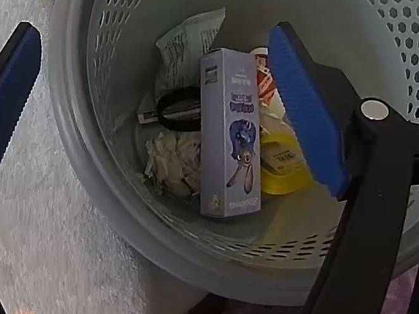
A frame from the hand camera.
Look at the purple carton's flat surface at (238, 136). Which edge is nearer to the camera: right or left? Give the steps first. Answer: Normal (right, down, forward): [0.58, -0.05, -0.82]
Result: left
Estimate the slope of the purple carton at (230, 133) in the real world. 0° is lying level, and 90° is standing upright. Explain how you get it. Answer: Ends: upper (228, 48); lower (230, 217)
Axis, lower to upper (right, down, forward): [0.00, -1.00, 0.04]
Up: [0.14, -0.08, -0.99]
Result: 3°
